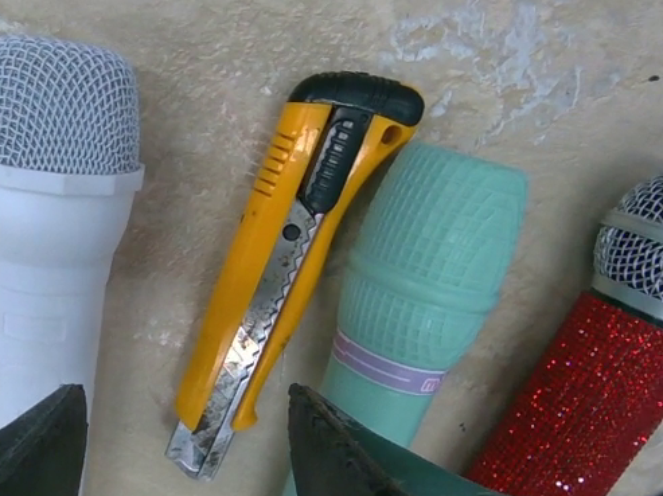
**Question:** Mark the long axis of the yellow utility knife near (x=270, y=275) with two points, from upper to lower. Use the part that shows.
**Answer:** (x=365, y=68) and (x=180, y=471)

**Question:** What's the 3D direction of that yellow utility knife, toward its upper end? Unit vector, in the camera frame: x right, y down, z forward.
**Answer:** (0.42, -0.90, -0.13)

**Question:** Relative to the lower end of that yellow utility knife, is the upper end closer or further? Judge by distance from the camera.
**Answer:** Closer.

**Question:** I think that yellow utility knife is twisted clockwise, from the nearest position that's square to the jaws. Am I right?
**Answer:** Yes.

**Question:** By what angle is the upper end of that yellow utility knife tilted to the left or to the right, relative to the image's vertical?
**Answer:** 25 degrees right.

